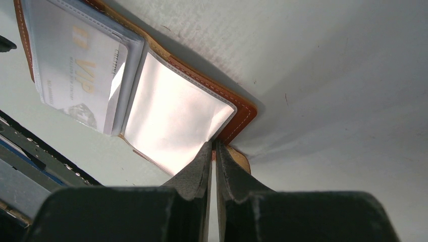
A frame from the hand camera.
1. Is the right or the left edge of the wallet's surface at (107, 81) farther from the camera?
Left
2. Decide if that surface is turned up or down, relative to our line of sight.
Down
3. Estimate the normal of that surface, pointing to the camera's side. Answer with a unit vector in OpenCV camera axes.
x=-0.22, y=0.64, z=-0.74
